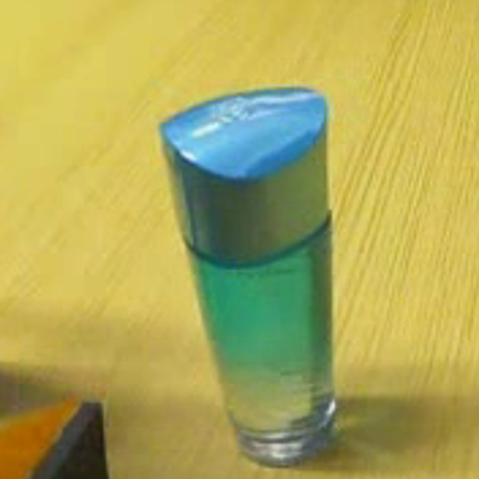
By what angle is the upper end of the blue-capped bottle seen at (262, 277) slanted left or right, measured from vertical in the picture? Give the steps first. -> Ends: upper (238, 91); lower (290, 462)
Result: 8° left
